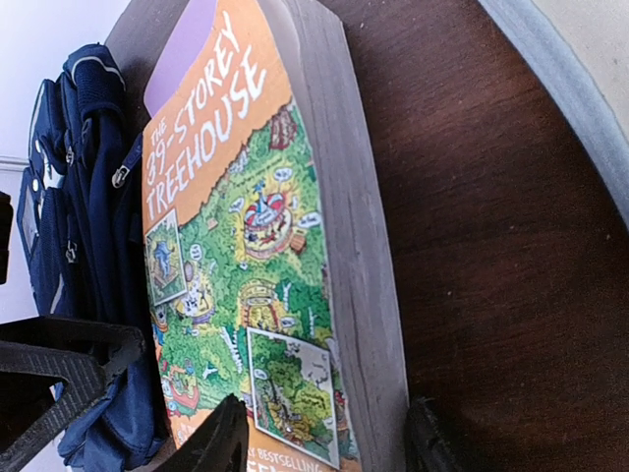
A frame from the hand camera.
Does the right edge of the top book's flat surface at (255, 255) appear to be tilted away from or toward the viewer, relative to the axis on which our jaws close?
toward
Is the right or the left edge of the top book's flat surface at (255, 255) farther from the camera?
left
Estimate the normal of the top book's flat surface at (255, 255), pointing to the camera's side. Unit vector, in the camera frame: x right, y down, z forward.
x=-0.68, y=0.02, z=-0.74
